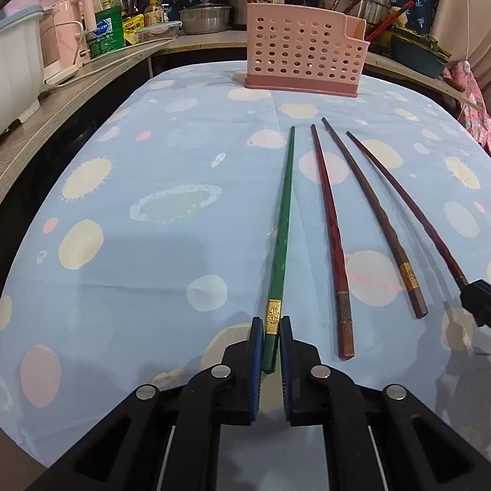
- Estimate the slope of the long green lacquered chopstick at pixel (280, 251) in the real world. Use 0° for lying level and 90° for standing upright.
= 1°
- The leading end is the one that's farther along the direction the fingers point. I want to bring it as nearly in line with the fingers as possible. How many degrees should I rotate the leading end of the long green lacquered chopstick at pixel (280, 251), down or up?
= turn it 43° down
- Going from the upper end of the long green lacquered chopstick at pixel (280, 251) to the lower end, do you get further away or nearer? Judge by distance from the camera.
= nearer
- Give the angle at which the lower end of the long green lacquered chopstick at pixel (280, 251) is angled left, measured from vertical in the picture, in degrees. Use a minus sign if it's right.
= 6
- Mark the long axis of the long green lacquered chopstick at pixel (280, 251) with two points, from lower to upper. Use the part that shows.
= (266, 374) and (292, 128)
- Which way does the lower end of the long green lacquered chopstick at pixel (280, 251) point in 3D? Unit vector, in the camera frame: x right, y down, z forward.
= (-0.16, 0.82, -0.55)
